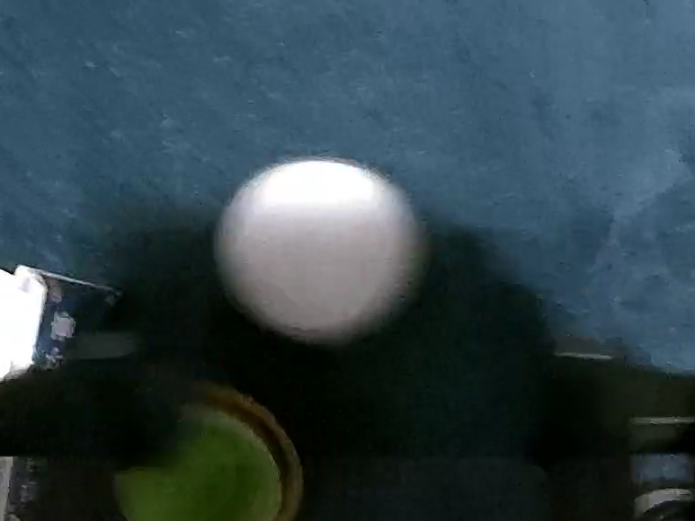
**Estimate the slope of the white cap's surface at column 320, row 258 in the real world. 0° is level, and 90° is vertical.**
1°

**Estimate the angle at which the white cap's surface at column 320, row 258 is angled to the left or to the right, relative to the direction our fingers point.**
Right by 1°

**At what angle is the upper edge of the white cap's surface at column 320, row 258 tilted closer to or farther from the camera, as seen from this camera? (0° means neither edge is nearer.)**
Farther by 9°

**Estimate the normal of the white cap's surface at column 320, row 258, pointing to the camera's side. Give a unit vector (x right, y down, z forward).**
(0.03, -0.16, -0.99)

